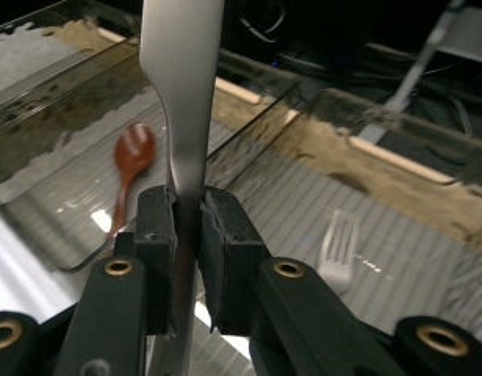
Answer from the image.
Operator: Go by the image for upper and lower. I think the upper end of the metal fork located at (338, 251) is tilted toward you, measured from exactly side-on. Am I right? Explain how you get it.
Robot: Ends: upper (345, 210); lower (331, 293)
Axis, lower to upper (right, down, forward): x=0.29, y=-0.62, z=0.73
Result: No
